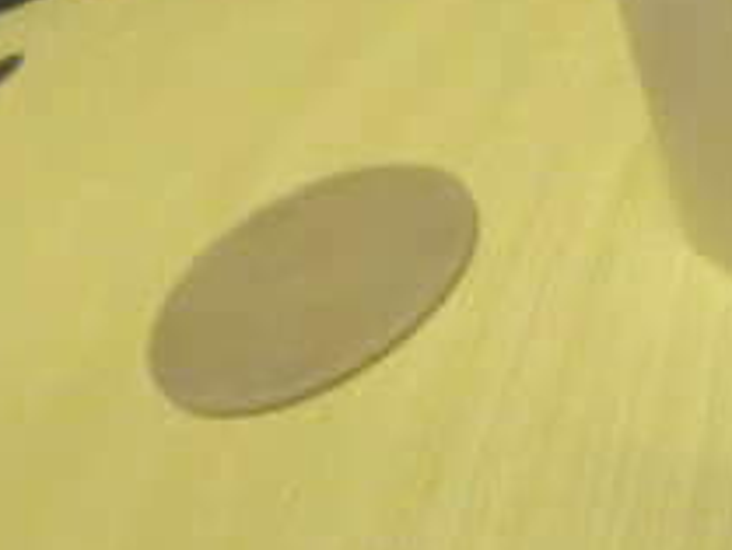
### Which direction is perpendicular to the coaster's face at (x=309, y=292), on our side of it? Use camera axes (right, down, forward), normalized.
x=-0.41, y=-0.73, z=-0.55

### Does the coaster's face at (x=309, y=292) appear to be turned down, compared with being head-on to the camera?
no

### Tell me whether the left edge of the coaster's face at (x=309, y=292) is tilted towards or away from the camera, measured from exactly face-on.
away from the camera

